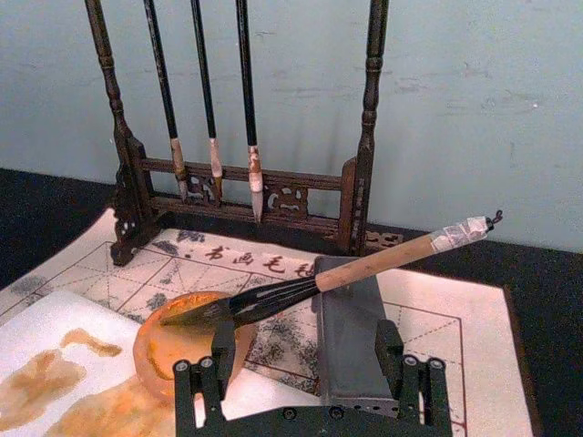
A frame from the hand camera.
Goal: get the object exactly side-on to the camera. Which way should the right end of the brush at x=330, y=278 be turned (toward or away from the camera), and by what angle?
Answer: Turn it 22 degrees away from the camera.
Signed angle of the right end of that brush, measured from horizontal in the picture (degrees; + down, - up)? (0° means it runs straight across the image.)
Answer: -18
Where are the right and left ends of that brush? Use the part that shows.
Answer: x=505, y=220 and x=163, y=333
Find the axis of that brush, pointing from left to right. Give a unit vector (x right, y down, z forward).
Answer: (0.87, -0.36, -0.34)
